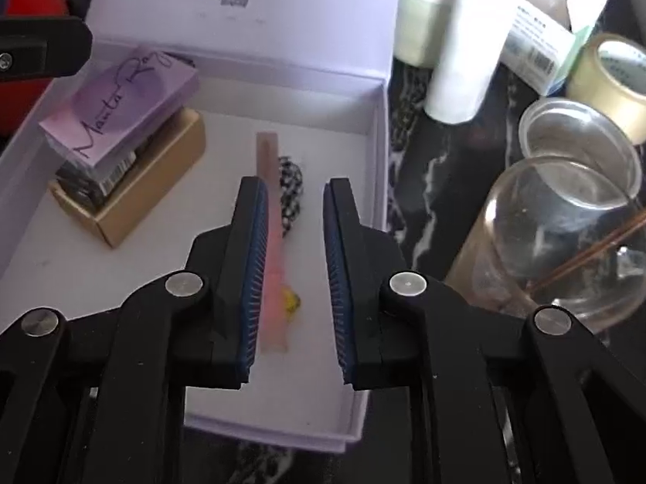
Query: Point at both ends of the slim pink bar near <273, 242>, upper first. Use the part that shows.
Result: <271, 132> and <276, 351>
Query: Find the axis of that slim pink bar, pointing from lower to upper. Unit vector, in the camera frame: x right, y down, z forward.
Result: [-0.08, -0.90, 0.43]
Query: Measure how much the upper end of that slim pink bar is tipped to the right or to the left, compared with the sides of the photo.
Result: 1 degree left
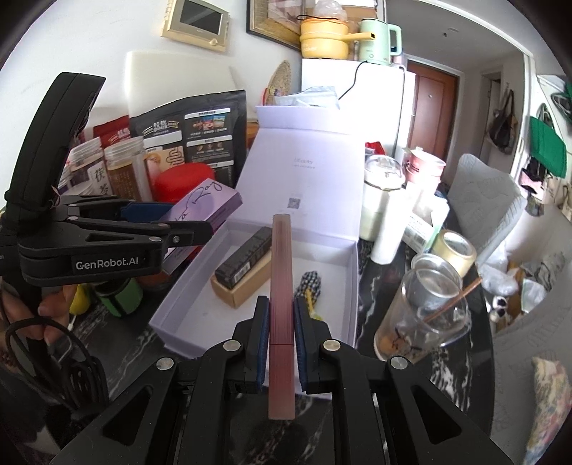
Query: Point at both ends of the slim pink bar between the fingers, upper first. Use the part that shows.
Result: <280, 214> and <282, 419>
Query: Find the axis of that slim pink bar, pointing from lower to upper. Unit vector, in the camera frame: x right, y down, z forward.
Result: [-0.02, -0.73, 0.68]
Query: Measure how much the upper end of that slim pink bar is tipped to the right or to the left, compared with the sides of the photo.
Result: 1 degree left
